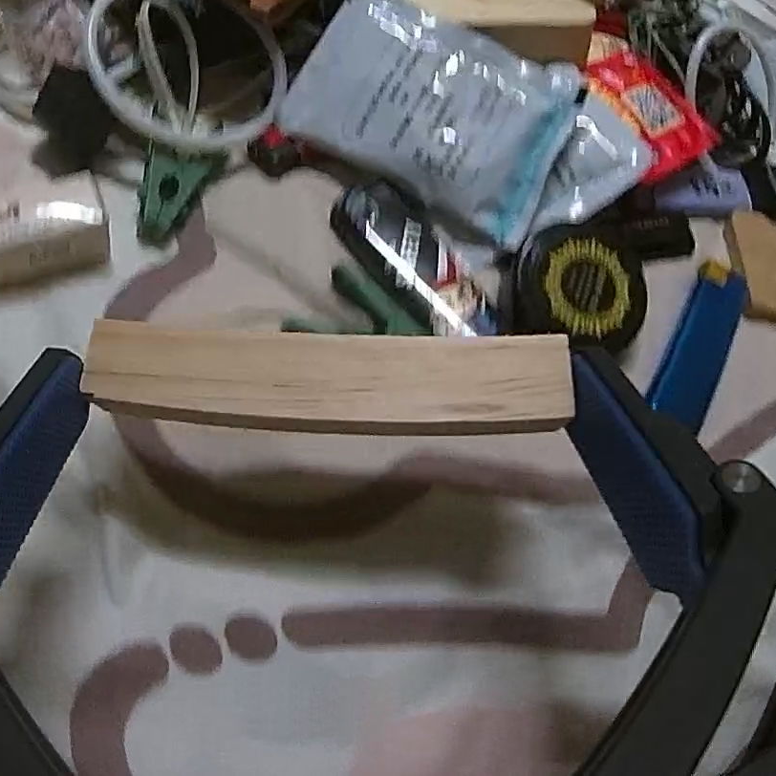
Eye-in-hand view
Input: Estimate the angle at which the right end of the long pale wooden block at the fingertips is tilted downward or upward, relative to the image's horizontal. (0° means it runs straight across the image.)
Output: down by 2 degrees
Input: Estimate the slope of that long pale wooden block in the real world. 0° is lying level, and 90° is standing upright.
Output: 9 degrees
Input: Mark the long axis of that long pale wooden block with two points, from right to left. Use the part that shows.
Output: 574,383 and 83,366
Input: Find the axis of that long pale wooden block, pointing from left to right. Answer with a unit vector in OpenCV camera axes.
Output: x=1.00, y=0.02, z=0.04
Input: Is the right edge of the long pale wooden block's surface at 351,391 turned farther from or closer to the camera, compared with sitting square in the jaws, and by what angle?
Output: closer by 4 degrees
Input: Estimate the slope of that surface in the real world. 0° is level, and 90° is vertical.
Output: 11 degrees
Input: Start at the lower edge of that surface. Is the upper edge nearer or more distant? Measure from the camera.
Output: more distant
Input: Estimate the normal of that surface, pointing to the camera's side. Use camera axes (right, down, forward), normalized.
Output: x=0.04, y=-0.29, z=-0.96
